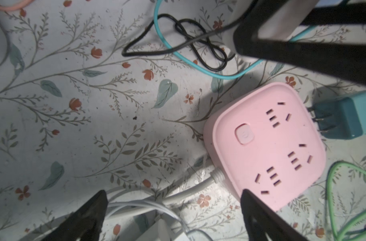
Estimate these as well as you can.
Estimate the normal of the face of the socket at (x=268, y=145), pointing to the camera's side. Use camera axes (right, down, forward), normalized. [0.17, -0.05, -0.98]
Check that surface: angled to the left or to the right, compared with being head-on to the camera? to the right
